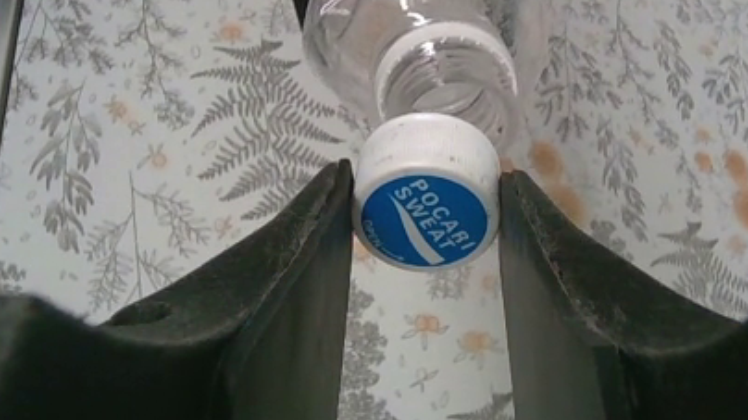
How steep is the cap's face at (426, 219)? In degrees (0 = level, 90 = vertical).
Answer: 61°
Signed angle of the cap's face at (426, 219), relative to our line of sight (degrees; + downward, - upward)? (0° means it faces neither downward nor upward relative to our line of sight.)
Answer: 39
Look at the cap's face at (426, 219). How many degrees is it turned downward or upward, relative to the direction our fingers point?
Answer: Up by 20°
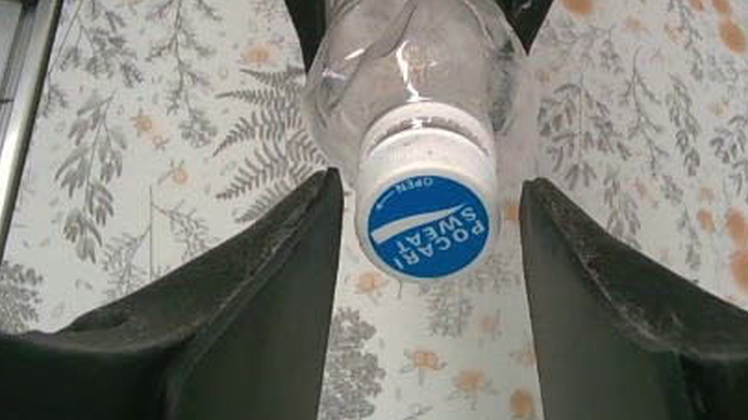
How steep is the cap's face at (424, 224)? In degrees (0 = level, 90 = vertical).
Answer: 53°
